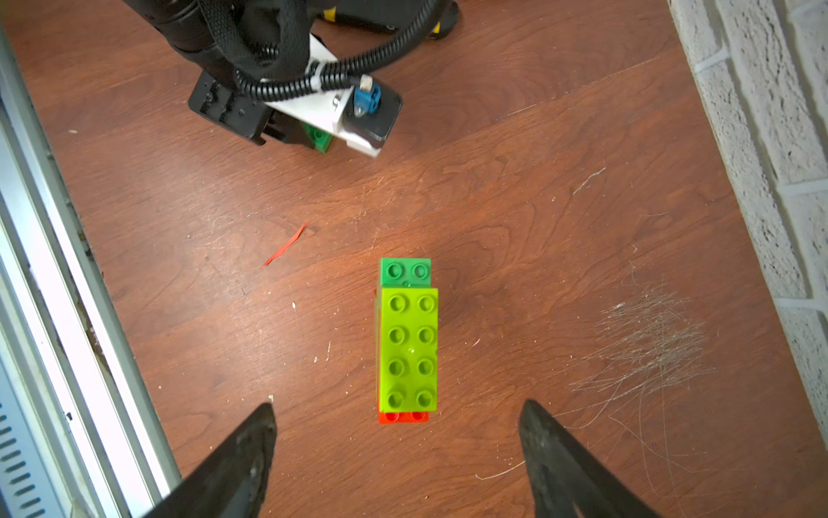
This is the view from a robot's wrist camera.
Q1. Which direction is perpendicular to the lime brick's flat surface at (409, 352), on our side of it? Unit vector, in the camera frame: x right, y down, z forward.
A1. (0.16, -0.02, -0.99)

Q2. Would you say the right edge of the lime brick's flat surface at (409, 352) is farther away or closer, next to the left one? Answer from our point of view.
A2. farther away

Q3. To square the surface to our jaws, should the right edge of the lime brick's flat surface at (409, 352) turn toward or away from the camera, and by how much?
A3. turn it 7° toward the camera

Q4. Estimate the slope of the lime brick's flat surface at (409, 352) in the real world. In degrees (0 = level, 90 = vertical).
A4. 3°

